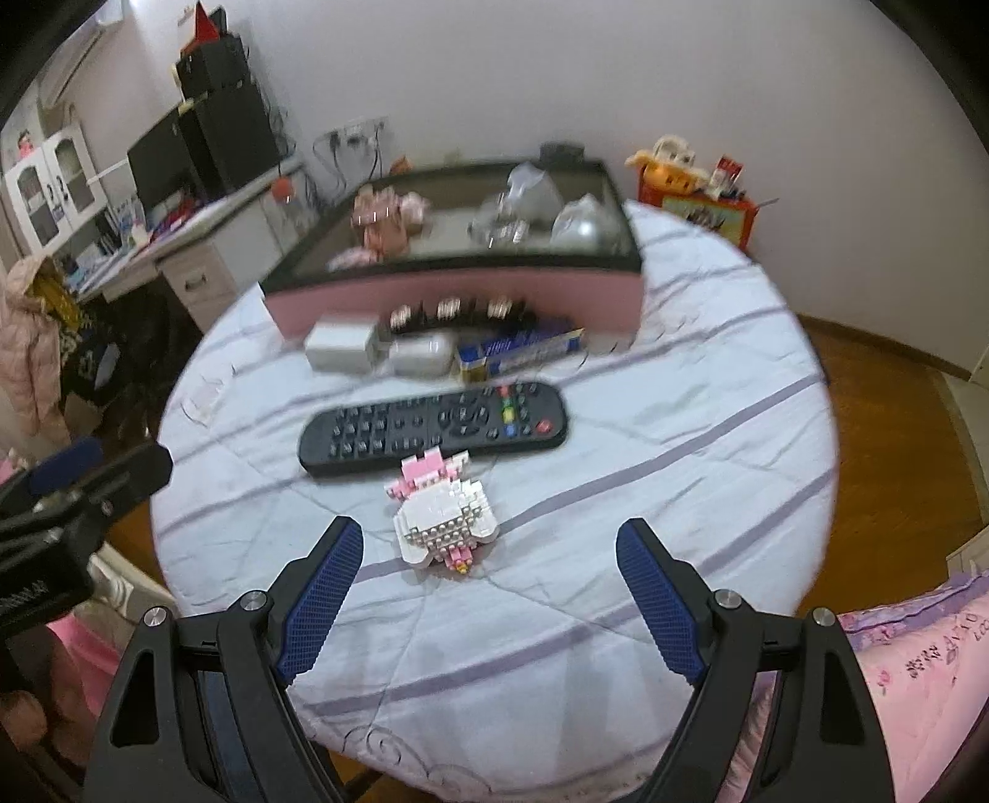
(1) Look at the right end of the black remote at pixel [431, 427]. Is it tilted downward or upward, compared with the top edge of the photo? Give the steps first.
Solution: Ends: right [567, 406]; left [296, 448]
Result: up
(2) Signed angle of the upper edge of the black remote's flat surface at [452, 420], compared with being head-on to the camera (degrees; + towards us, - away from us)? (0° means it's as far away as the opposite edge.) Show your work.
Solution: Normal (right, down, forward): [-0.07, -0.66, -0.74]
Result: -39
